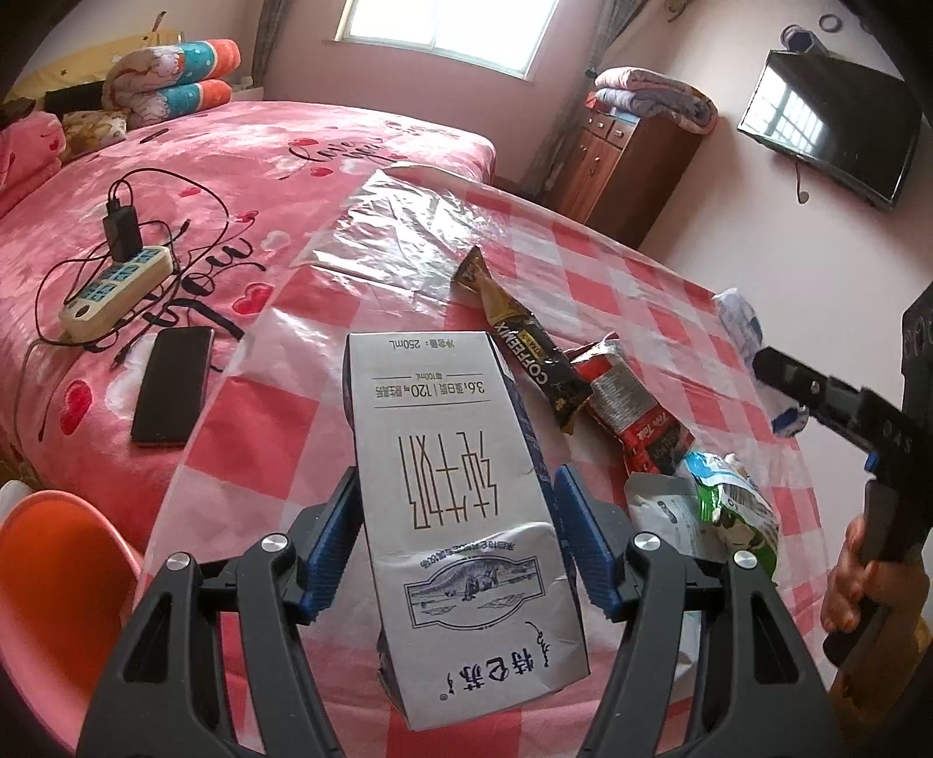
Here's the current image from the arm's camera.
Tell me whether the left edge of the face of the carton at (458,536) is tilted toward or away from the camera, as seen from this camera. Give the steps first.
Normal (right, down, forward): [0.21, -0.60, -0.78]
Result: toward
